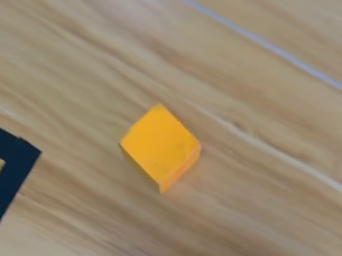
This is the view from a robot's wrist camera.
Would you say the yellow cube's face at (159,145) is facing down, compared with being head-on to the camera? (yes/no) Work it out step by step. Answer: Normal (right, down, forward): (0.02, -0.32, -0.95)
Result: No
